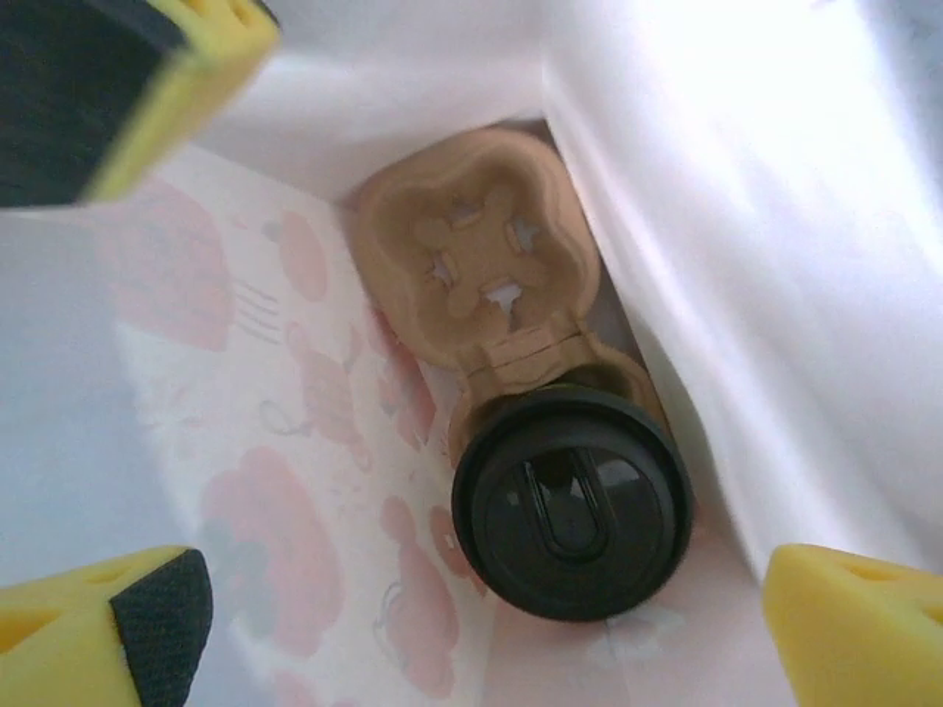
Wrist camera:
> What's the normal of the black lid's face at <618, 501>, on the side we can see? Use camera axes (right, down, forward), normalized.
x=-0.15, y=0.05, z=-0.99
